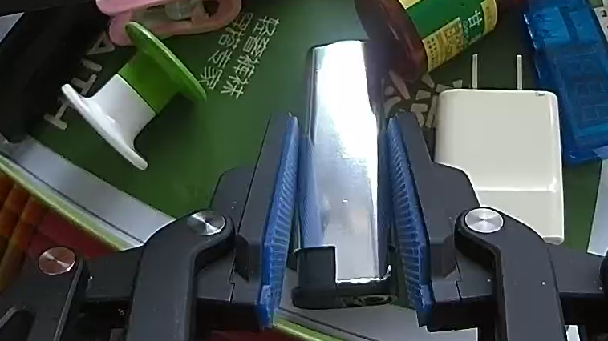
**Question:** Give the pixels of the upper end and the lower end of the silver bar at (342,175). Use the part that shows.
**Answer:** (346,41) and (337,307)

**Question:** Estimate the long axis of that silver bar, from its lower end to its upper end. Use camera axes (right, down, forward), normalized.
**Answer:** [0.07, -0.90, 0.43]

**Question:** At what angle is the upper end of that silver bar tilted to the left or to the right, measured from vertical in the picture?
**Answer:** 2 degrees to the right

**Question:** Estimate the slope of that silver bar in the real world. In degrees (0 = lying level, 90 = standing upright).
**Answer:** 7 degrees

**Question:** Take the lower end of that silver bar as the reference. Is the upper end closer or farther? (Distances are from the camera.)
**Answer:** farther

